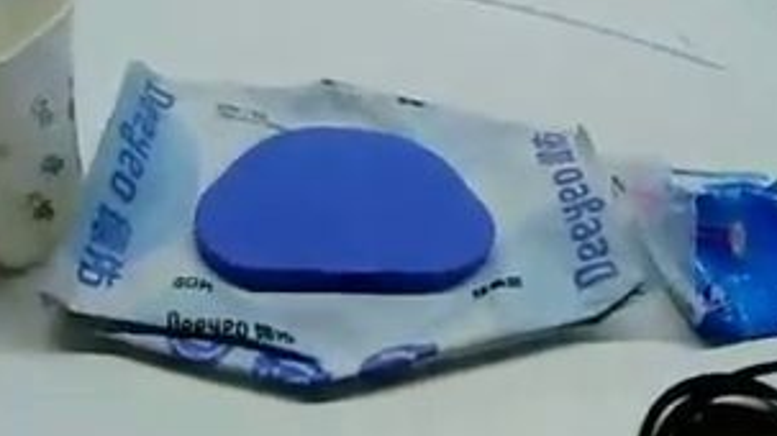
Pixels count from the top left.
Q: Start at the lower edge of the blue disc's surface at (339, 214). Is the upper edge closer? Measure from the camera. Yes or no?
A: No
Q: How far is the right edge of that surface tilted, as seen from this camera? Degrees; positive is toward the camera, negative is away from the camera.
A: -6
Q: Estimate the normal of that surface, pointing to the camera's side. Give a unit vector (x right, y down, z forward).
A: [0.14, -0.67, -0.73]
